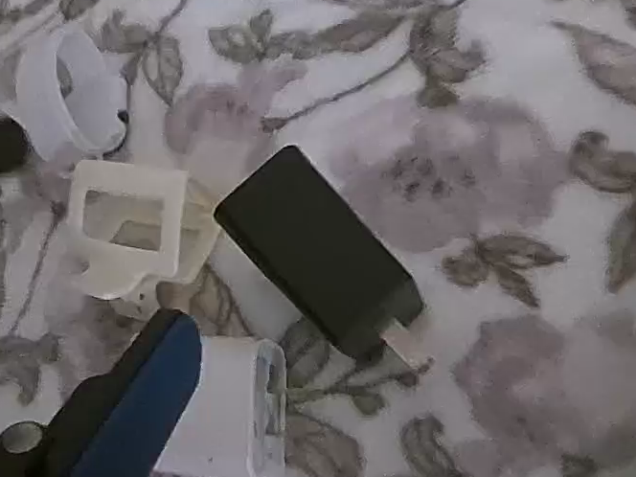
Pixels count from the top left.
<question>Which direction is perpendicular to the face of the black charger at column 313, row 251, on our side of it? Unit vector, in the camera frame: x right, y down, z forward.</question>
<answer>(-0.22, -0.26, -0.94)</answer>
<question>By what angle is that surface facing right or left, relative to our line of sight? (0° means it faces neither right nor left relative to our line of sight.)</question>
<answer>13° left</answer>
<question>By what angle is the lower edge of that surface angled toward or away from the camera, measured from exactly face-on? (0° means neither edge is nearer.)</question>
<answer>14° toward</answer>
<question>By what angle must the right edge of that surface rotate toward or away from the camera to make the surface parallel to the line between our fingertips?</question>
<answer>Turn it 3° away from the camera</answer>
